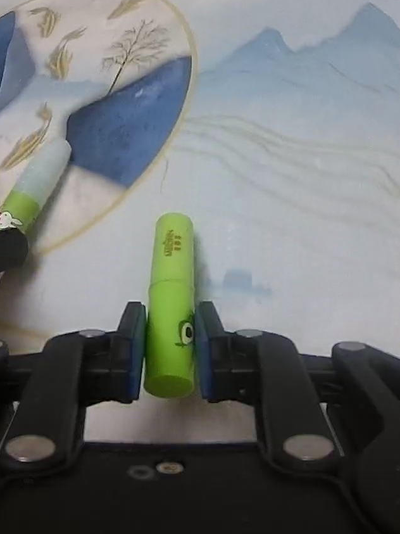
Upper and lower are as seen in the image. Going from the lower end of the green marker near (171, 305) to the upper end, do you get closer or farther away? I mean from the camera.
Farther away.

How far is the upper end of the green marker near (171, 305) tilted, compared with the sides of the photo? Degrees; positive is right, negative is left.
2

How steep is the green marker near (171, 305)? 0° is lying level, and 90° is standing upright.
23°.

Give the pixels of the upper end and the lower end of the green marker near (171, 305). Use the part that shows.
(175, 213) and (167, 397)

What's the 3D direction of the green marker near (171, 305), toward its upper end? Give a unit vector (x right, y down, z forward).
(-0.01, -0.69, 0.72)

